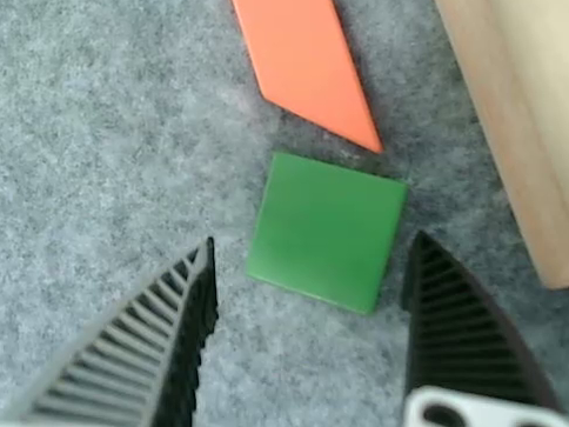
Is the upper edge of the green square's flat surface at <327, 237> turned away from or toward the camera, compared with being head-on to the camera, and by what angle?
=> 7 deg toward
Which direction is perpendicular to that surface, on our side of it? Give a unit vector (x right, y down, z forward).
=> x=-0.21, y=0.08, z=-0.97
